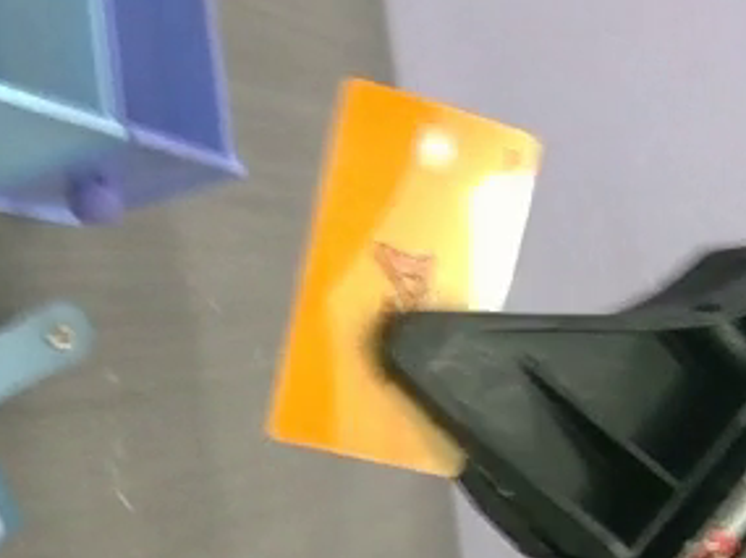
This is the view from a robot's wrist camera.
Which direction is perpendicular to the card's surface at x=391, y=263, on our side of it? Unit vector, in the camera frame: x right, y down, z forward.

(0.41, -0.09, -0.91)

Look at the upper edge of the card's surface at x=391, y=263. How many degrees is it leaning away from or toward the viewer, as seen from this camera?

away from the viewer by 7°

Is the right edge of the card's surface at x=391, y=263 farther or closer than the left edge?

farther

